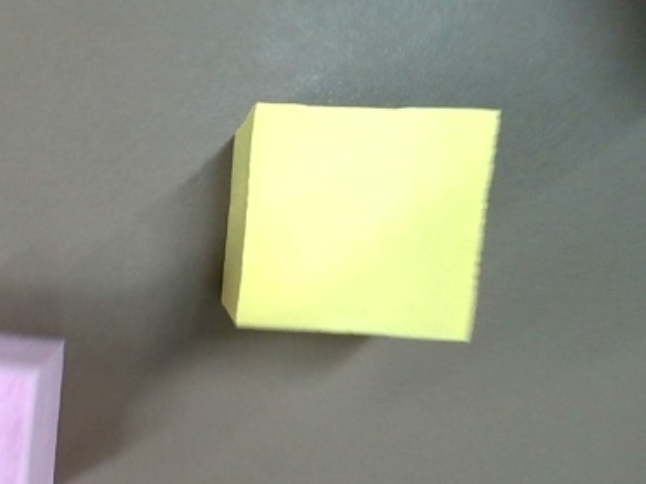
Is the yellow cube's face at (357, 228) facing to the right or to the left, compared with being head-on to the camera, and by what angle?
15 deg to the right
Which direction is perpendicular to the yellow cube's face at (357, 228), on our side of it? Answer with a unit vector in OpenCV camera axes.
[0.22, 0.01, -0.98]
